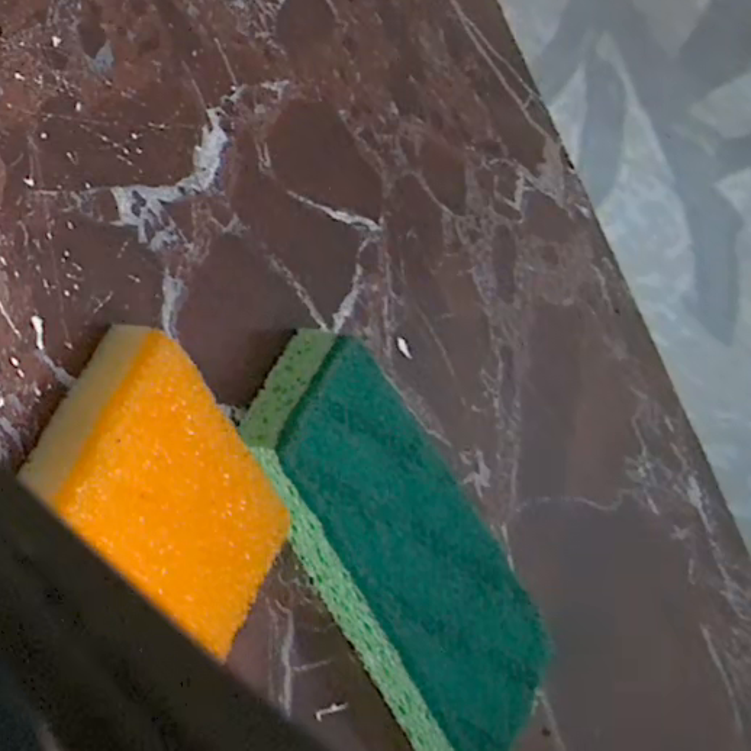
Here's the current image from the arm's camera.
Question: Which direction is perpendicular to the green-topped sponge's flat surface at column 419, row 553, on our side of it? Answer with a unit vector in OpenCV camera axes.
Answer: x=0.87, y=-0.08, z=-0.49

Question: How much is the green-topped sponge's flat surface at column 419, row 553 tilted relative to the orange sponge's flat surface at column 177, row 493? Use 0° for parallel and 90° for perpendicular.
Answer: 1 degree

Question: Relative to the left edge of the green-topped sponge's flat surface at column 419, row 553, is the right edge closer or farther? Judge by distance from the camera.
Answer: Farther

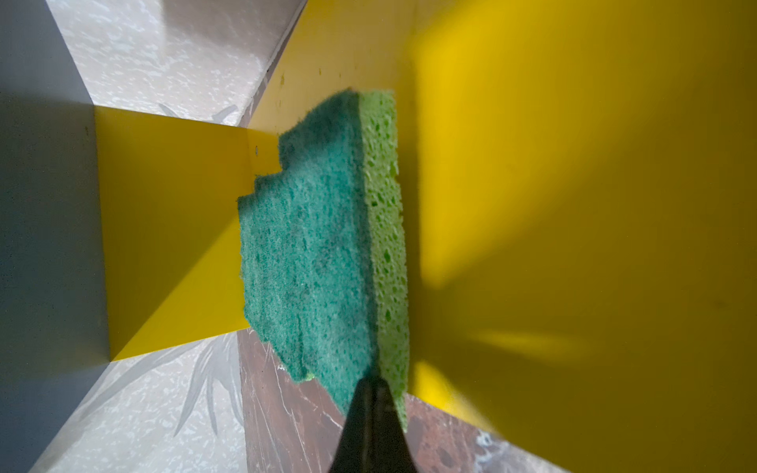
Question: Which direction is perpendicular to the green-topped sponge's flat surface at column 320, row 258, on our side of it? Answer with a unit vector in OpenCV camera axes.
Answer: x=-0.78, y=0.07, z=-0.62

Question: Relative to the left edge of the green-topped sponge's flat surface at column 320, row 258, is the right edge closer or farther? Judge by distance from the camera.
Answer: Closer

